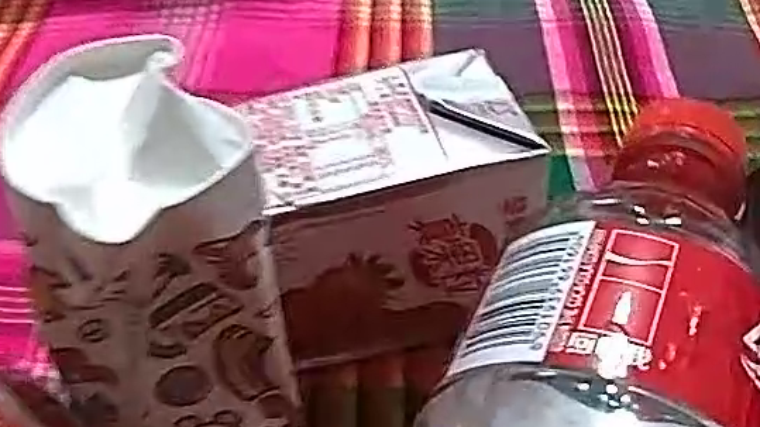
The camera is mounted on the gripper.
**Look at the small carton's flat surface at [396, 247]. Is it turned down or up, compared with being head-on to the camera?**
down

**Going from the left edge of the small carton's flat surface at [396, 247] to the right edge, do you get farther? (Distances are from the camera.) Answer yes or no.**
yes

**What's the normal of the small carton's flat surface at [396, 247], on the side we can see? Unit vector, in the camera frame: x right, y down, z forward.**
(0.24, 0.67, -0.70)

